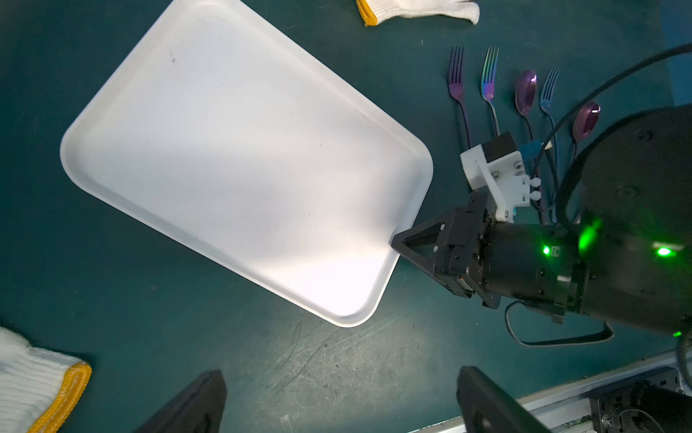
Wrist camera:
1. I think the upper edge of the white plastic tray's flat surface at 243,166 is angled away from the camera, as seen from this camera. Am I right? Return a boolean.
True
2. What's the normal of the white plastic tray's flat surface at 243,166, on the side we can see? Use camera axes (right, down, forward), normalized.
[0.29, -0.12, -0.95]
